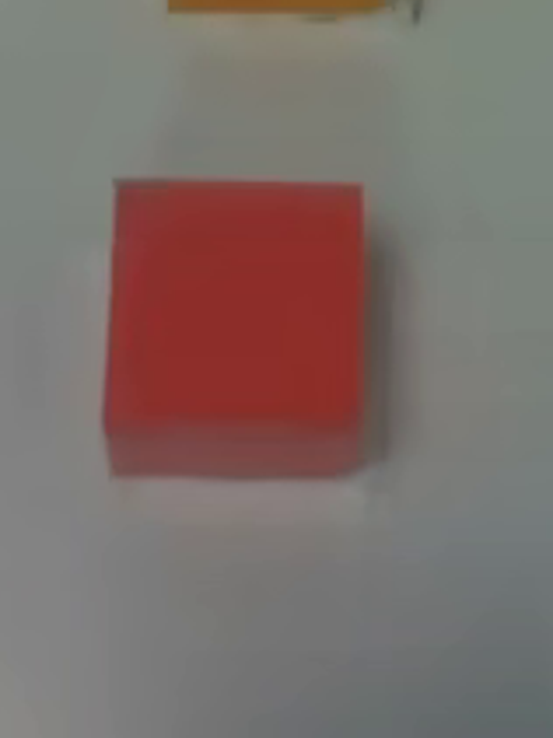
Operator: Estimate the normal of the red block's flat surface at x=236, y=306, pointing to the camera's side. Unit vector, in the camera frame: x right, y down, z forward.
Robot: [0.03, -0.23, -0.97]
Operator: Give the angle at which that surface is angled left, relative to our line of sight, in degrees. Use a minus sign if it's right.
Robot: -1
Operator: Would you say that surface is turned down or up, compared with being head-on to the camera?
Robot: Up.
